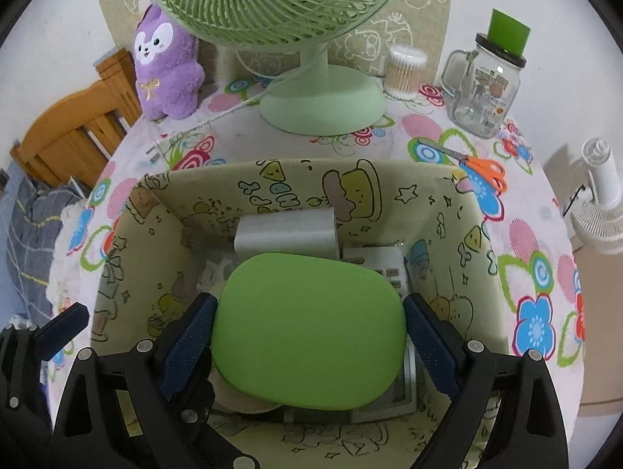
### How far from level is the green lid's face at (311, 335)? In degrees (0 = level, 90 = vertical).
5°.

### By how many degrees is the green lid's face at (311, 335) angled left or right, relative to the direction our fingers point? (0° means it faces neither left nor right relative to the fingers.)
Right by 2°.

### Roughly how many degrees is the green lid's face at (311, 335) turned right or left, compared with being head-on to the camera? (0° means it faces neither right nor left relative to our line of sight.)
Right by 2°.

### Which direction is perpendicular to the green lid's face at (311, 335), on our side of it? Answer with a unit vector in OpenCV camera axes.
[0.03, -0.47, -0.88]

